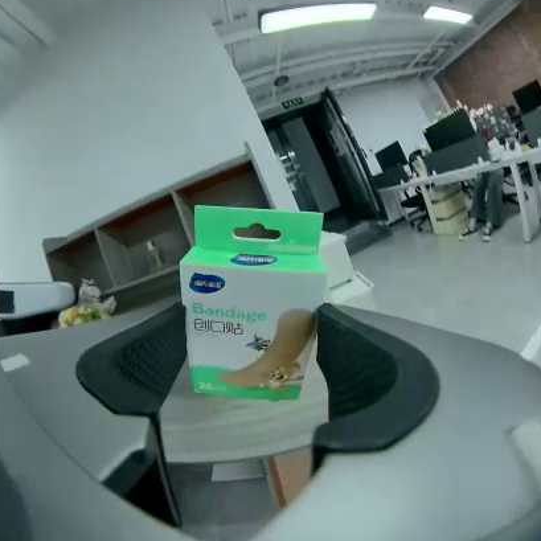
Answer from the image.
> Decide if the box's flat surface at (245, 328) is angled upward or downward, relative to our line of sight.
downward
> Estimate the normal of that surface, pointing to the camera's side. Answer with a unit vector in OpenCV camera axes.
x=0.08, y=0.42, z=-0.91
